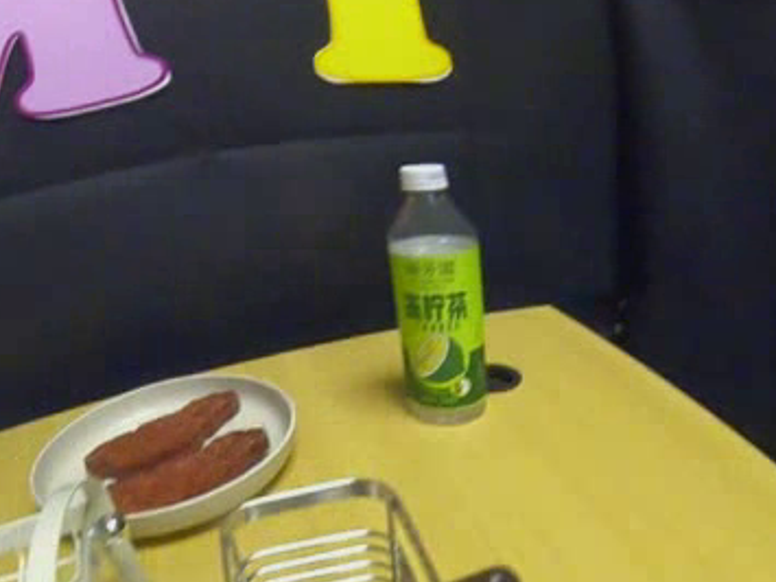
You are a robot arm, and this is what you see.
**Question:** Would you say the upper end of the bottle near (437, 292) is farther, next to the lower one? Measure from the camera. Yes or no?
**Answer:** No

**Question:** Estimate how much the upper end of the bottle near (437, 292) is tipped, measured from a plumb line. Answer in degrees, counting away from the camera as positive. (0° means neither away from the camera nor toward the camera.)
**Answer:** 10

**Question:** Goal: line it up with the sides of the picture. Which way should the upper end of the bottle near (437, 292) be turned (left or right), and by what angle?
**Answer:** Turn it right by 5 degrees

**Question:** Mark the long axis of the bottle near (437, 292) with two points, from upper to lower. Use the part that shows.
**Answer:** (423, 164) and (445, 423)

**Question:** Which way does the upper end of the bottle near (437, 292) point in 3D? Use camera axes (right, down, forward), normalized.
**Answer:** (-0.08, -0.99, -0.13)

